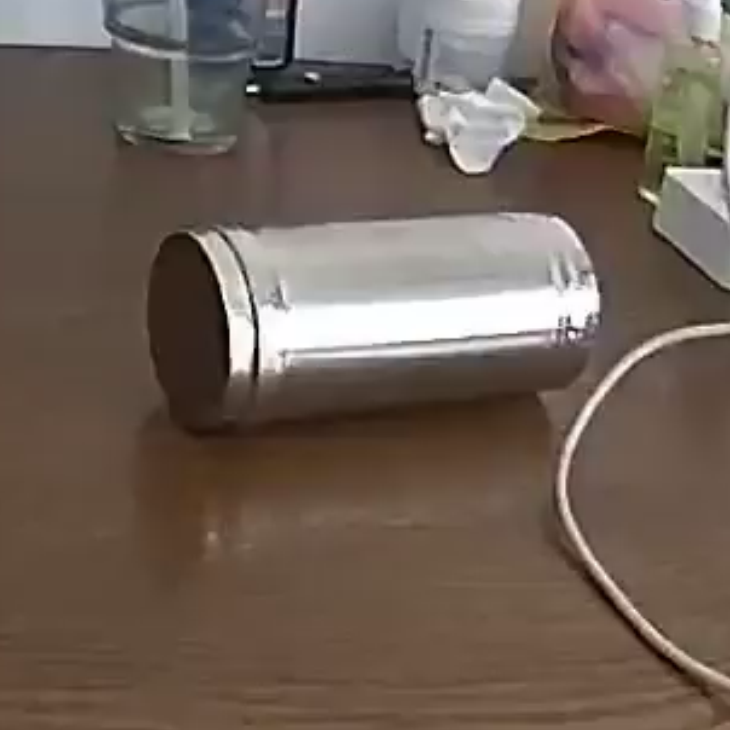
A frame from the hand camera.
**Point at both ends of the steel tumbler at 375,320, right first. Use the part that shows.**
602,300 and 146,342

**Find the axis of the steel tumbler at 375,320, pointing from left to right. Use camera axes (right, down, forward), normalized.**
x=0.86, y=-0.09, z=0.51

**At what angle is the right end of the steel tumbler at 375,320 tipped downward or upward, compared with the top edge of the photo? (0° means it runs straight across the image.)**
5° up

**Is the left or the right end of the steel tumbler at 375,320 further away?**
Right

